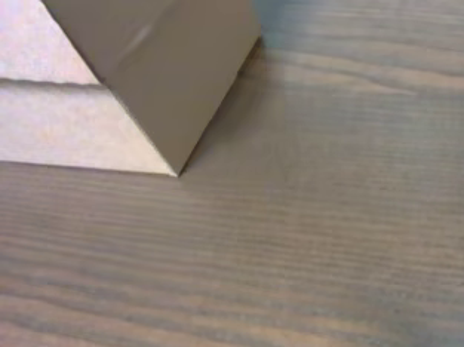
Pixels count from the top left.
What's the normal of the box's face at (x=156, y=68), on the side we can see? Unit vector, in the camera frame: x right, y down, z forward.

x=0.86, y=0.08, z=-0.50

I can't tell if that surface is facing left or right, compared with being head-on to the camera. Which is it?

right

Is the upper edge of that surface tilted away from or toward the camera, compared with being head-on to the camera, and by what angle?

toward by 1 deg

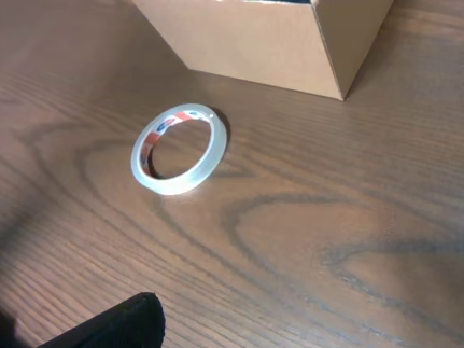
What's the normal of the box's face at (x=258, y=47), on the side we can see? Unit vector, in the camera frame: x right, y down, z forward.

x=-0.46, y=0.86, z=-0.21

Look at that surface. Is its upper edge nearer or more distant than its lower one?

nearer

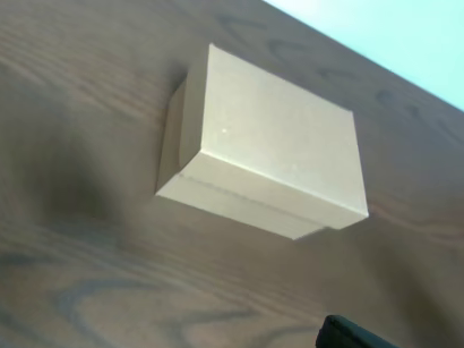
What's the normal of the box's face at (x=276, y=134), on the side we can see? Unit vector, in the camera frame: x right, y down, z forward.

x=0.55, y=-0.41, z=-0.73

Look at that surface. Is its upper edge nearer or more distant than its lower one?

more distant

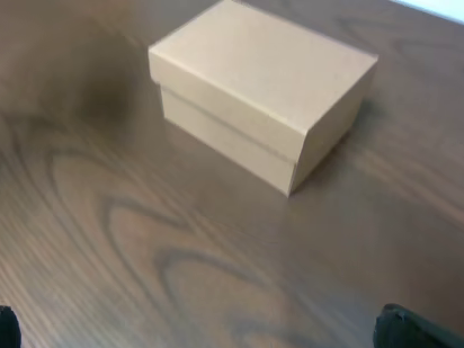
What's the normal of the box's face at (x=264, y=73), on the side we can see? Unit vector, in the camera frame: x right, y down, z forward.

x=0.02, y=-0.61, z=-0.79

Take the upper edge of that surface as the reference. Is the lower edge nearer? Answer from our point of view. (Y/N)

Y

